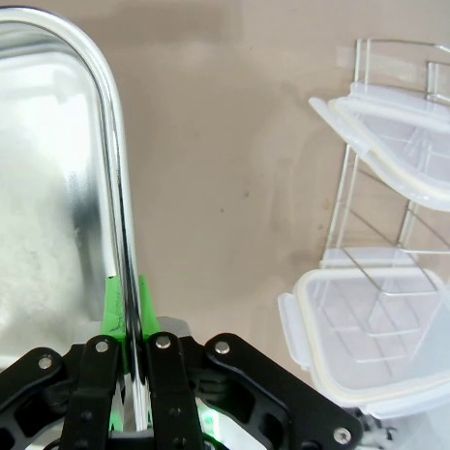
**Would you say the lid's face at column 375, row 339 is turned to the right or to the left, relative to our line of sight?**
right

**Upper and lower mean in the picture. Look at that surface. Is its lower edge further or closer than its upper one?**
closer

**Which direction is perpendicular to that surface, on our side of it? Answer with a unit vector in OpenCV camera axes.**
x=0.19, y=-0.80, z=-0.57

